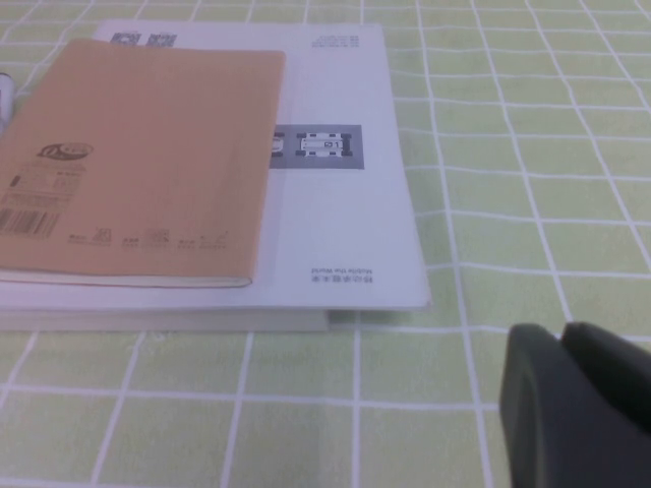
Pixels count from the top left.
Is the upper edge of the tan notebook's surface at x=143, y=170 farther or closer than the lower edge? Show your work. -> Normal (right, down, forward): (0.05, -0.72, -0.69)
Result: farther
